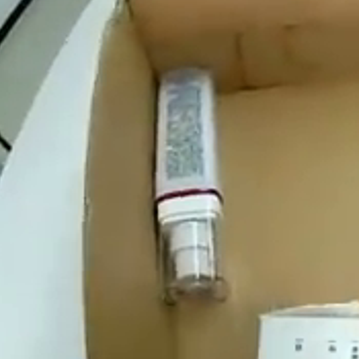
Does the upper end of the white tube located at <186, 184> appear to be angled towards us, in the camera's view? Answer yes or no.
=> No
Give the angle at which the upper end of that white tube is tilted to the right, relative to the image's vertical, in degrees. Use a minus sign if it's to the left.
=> -3
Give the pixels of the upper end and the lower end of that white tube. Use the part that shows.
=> <184, 69> and <194, 300>
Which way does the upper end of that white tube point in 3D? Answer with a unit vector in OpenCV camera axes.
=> (-0.05, -0.88, 0.48)
